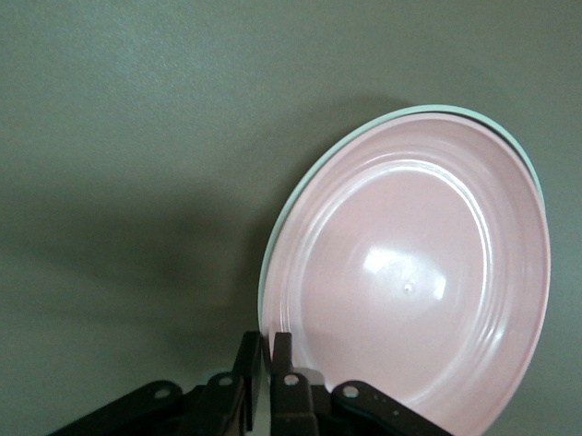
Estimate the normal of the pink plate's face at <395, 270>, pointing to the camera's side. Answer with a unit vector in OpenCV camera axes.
x=0.31, y=0.14, z=-0.94
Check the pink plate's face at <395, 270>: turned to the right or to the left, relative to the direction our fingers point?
right
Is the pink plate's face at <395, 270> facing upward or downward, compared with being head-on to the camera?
down
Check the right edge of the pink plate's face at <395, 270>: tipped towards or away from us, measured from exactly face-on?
away
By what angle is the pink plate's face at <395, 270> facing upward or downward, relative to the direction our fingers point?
4° down
